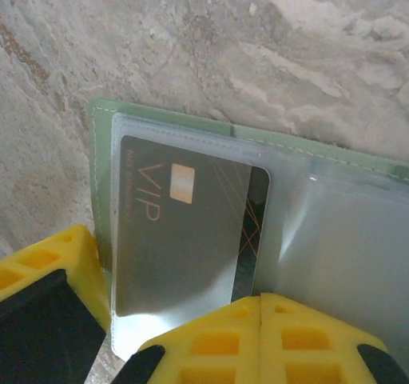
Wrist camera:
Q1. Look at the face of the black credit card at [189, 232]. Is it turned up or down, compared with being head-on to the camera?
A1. Down.

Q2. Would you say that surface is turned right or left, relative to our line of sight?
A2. Left.

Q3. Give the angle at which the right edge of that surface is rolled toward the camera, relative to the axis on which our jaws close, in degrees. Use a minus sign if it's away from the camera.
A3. 27

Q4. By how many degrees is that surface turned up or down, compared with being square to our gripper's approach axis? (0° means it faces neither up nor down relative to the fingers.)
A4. Up by 15°.

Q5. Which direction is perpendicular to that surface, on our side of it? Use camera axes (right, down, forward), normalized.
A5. x=-0.59, y=0.17, z=-0.79

